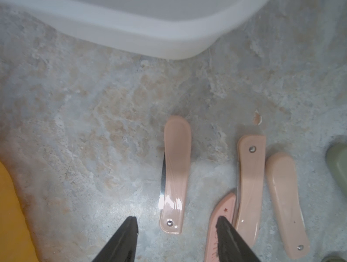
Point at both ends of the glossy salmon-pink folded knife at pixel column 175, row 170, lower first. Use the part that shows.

column 169, row 233 and column 180, row 116

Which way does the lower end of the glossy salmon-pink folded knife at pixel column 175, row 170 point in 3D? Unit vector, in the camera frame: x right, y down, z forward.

x=-0.10, y=0.99, z=0.11

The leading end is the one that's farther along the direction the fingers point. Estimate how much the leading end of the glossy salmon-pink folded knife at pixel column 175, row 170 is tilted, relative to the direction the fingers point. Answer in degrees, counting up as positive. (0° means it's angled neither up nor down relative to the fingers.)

72

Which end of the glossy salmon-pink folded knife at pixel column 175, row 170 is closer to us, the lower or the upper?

The upper end

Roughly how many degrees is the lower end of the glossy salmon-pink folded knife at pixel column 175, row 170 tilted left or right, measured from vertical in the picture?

5 degrees left

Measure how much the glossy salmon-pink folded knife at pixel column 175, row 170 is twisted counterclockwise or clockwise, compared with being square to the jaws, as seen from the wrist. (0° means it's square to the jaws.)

6 degrees clockwise

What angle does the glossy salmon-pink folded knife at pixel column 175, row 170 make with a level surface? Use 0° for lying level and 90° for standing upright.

1 degree

